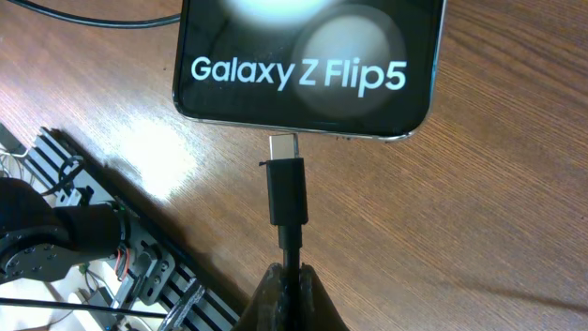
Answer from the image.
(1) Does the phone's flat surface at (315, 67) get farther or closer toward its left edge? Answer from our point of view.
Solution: farther
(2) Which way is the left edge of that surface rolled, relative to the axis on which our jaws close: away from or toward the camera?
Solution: away
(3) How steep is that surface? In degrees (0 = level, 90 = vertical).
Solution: 6 degrees
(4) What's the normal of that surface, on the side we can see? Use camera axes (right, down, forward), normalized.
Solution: [-0.27, -0.01, -0.96]
